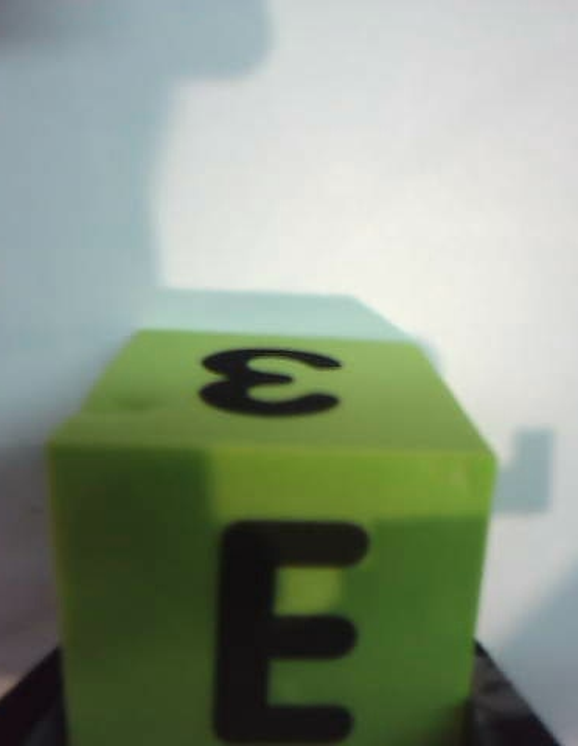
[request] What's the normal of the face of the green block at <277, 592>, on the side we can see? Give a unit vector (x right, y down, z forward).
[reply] x=0.04, y=0.26, z=-0.96
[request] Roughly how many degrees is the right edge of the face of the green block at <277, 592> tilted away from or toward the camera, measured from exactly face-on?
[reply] 2° away
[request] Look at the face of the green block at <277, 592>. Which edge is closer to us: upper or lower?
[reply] upper
